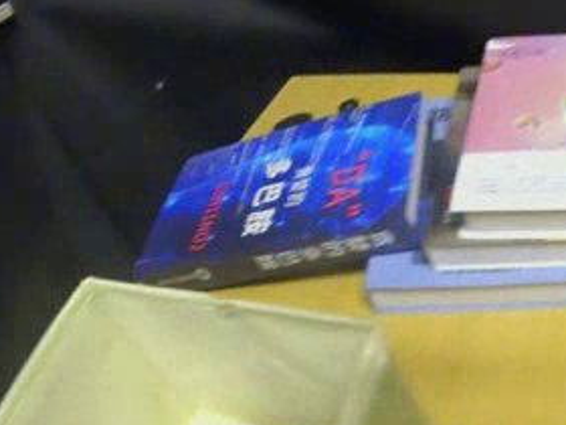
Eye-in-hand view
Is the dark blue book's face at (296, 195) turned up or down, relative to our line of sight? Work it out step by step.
Normal (right, down, forward): (-0.47, -0.68, -0.57)
Result: Up
